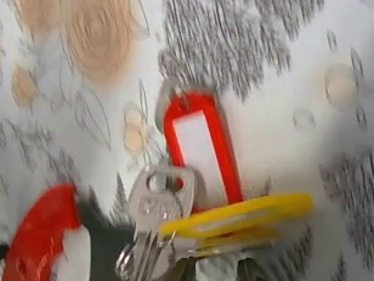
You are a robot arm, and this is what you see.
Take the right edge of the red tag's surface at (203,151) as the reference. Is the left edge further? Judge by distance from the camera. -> Yes.
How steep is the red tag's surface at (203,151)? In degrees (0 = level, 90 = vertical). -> 2°.
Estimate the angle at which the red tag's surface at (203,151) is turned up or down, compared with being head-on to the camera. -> Down by 10°.
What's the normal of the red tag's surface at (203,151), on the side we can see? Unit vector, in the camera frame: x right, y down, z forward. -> (-0.63, 0.12, -0.76)
